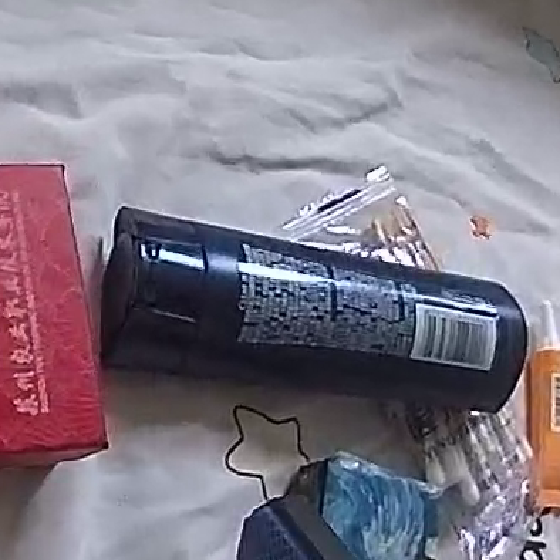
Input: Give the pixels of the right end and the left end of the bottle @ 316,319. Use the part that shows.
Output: 526,358 and 103,279
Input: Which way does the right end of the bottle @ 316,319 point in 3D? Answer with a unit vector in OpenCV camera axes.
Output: (0.89, 0.17, 0.41)
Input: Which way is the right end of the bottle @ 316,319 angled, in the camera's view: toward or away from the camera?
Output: away
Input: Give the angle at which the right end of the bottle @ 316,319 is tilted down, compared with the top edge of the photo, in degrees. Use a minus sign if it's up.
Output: 11
